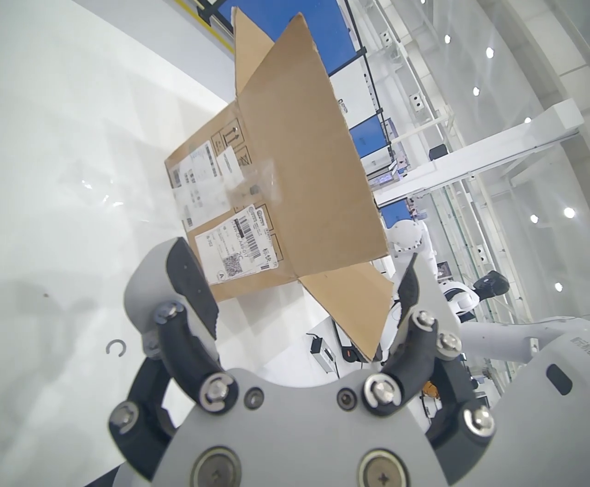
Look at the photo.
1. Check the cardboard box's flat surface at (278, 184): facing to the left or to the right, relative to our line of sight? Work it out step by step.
Normal (right, down, forward): x=-0.48, y=0.12, z=-0.87
Result: left
